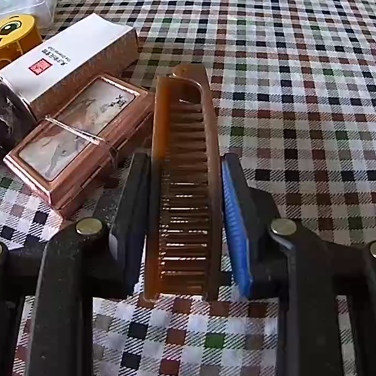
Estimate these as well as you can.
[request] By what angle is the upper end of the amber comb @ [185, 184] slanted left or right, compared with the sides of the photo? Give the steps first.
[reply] Ends: upper [184, 63]; lower [185, 302]
Result: 0 degrees
